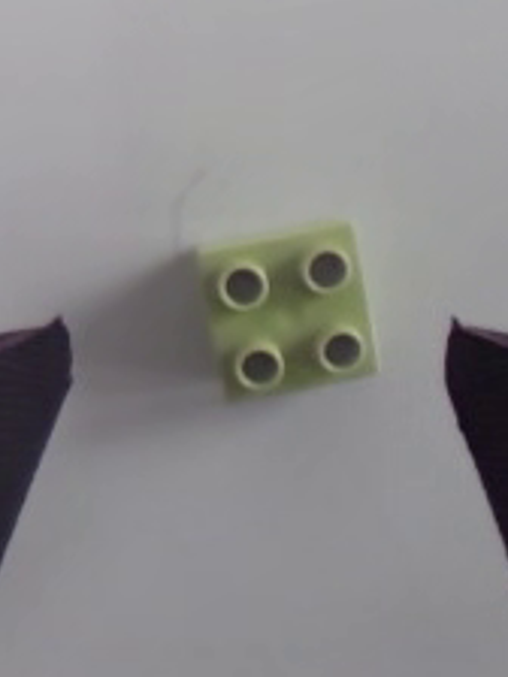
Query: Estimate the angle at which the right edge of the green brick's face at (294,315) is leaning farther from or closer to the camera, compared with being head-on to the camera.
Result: 5° farther
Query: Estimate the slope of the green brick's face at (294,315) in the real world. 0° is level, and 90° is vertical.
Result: 1°
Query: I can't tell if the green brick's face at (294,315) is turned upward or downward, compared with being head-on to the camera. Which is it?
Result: down
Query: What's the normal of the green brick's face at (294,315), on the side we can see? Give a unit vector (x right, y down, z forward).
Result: (0.02, 0.24, -0.97)
